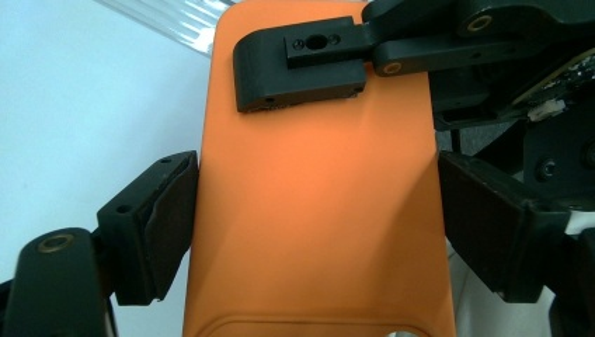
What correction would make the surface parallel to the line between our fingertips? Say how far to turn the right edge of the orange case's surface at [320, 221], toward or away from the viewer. turn it toward the viewer by 1 deg
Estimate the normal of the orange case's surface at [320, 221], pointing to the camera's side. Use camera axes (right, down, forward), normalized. x=0.01, y=-0.28, z=-0.96
